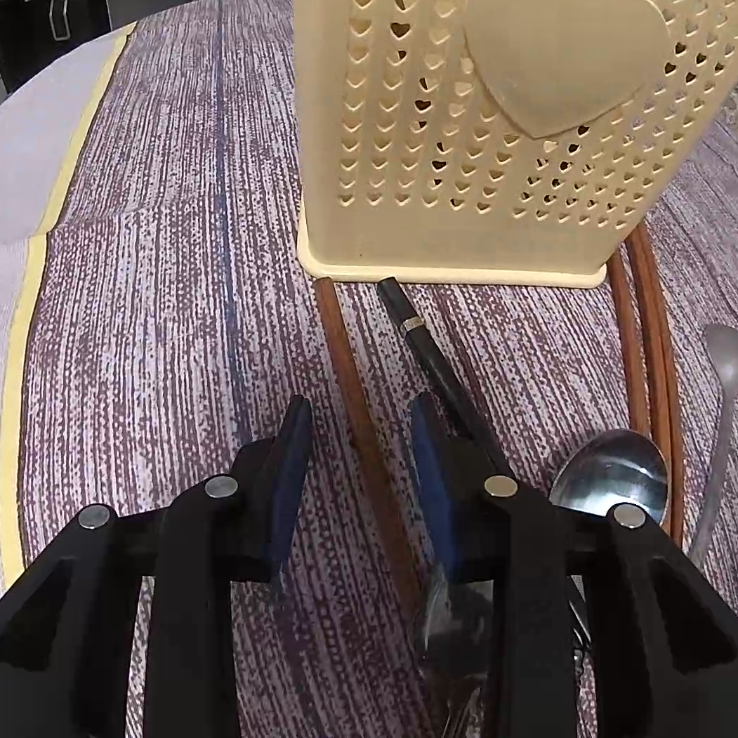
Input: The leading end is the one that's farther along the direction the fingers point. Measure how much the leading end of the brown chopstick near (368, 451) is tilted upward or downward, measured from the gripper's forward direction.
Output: 42 degrees up.
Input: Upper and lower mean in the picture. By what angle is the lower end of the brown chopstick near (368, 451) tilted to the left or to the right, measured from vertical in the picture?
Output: 16 degrees right.
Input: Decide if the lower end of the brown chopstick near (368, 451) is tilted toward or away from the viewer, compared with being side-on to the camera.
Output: Toward.
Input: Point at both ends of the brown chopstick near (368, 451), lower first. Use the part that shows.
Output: (420, 620) and (321, 279)
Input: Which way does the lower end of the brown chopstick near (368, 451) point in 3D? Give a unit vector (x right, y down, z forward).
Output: (0.27, 0.89, -0.37)
